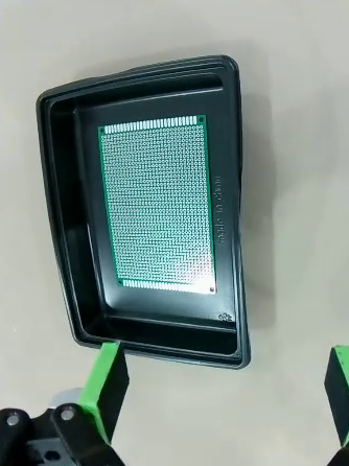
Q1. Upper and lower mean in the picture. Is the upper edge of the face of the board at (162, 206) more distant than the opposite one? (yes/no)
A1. no

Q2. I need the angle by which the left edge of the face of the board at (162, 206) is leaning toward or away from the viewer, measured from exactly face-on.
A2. 25 degrees away from the viewer

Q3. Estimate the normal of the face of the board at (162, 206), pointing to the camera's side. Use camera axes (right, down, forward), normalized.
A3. x=-0.39, y=0.27, z=-0.88

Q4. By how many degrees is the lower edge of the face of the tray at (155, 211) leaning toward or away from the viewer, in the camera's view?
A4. 14 degrees away from the viewer

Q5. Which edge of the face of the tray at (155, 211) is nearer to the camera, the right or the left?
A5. the right edge

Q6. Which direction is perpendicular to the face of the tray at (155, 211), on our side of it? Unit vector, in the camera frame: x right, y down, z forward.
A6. x=-0.38, y=0.27, z=-0.88

